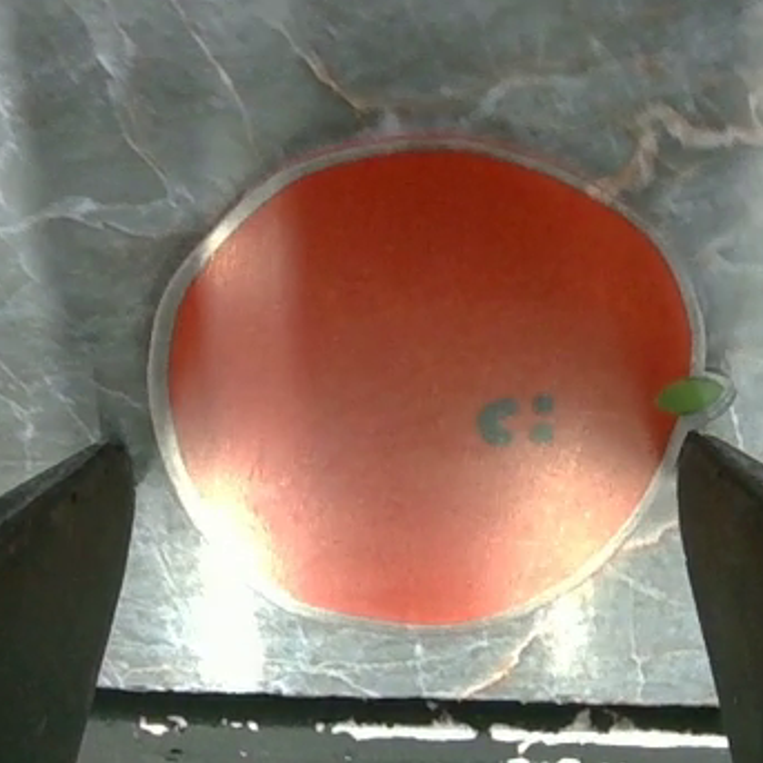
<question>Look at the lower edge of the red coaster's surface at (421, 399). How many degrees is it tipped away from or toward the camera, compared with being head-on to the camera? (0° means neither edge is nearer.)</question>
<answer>33 deg away</answer>
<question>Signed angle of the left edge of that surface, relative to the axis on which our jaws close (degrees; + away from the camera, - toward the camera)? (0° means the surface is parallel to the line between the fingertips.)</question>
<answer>0</answer>
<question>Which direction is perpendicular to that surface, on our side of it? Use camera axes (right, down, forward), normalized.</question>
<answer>(-0.02, 0.53, -0.85)</answer>
